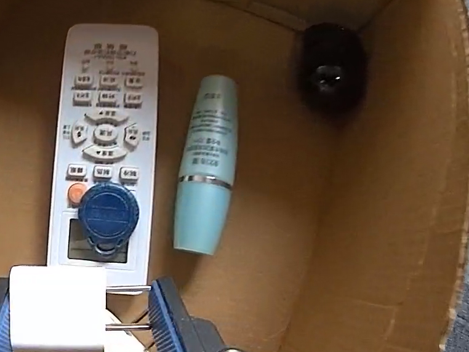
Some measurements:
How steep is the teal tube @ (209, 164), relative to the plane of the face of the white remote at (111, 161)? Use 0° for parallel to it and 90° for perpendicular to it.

6 degrees

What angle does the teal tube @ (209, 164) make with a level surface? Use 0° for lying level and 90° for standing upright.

1 degree

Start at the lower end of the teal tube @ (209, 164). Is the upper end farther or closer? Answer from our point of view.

farther

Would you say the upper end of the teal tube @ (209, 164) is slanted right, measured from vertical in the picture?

yes

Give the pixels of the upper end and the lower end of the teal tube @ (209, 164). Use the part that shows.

(219, 75) and (194, 252)

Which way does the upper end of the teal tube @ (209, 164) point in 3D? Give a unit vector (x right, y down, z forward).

x=0.13, y=-0.96, z=0.26

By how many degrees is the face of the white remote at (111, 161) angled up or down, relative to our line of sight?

9 degrees up

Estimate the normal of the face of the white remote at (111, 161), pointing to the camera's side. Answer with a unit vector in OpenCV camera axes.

x=0.26, y=-0.12, z=-0.96

